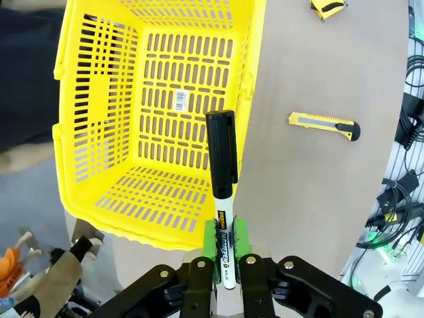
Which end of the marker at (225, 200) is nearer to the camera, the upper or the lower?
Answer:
Upper
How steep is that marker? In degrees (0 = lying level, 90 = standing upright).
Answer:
0 deg
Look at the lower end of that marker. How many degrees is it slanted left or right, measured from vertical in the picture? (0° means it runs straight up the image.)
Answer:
Right by 3 deg
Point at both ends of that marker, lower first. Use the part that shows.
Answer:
(228, 289) and (220, 111)
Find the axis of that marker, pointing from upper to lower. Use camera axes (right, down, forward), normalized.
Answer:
[0.06, 0.96, 0.28]
